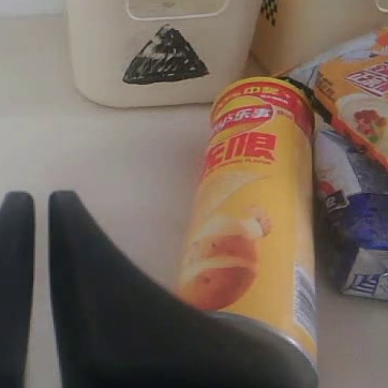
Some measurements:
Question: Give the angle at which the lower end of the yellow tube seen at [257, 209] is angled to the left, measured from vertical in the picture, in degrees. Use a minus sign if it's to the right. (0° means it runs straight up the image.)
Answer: 6

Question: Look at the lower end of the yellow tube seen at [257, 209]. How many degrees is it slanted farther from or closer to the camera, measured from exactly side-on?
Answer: 49 degrees closer

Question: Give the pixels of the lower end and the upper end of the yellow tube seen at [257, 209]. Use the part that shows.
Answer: [242, 350] and [271, 77]

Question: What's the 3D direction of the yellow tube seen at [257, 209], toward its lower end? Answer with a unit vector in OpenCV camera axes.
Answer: x=-0.17, y=0.67, z=-0.72

